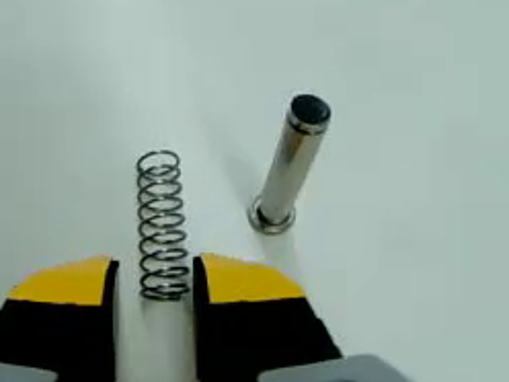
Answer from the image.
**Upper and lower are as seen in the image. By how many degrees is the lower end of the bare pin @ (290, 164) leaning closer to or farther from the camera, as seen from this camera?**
56 degrees farther from the camera

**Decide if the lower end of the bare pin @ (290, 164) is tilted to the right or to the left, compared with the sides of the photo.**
to the left

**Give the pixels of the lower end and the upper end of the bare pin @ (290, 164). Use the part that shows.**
(262, 232) and (316, 96)

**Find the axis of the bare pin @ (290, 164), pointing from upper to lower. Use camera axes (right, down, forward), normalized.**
(-0.15, 0.50, 0.85)

